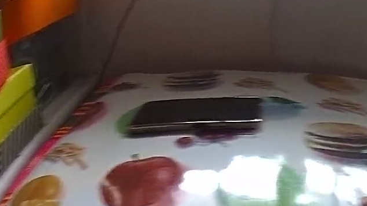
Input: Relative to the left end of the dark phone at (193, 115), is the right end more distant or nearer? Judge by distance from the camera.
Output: Nearer.
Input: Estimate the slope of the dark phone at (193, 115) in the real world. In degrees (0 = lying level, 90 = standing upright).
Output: 1 deg.
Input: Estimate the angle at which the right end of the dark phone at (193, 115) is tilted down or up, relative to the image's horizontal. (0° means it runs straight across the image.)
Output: 4 deg up.
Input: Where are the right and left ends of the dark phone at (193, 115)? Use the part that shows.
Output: (262, 112) and (125, 122)
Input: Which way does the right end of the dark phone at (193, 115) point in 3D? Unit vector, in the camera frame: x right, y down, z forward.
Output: (0.98, -0.04, -0.20)
